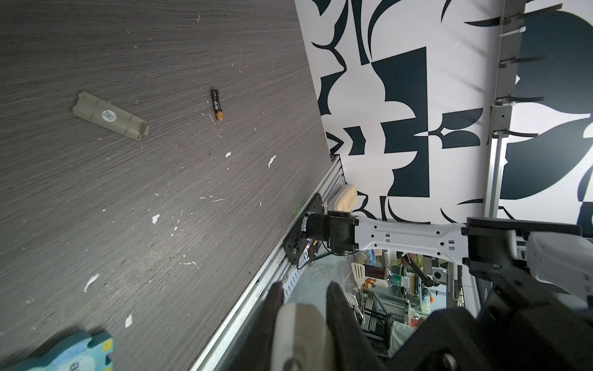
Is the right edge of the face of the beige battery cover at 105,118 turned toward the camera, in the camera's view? No.
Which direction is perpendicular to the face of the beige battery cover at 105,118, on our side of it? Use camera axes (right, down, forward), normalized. (0.83, 0.02, -0.55)
